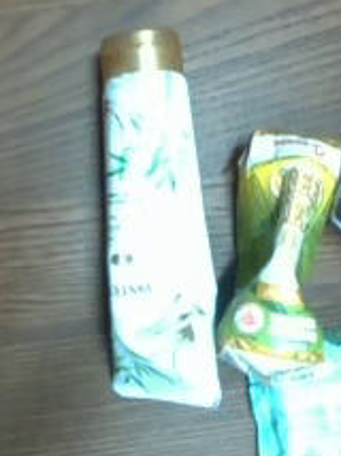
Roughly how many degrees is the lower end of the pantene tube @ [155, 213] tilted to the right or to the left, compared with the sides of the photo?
5 deg right
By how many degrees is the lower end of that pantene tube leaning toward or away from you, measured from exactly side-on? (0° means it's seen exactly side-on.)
2 deg toward
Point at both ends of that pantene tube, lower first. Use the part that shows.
[172, 408] and [139, 30]
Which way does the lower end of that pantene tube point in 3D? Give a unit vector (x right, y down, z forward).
[0.08, 1.00, -0.01]
